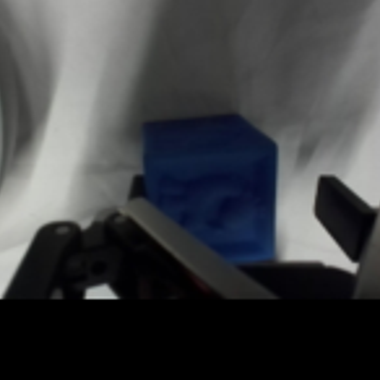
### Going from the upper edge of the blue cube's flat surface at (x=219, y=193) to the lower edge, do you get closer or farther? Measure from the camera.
Farther.

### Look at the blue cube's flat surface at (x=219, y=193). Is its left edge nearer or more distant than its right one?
Nearer.

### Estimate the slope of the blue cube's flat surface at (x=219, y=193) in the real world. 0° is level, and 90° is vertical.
3°.

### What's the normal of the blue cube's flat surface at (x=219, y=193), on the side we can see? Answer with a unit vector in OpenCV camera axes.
x=0.08, y=0.42, z=-0.90

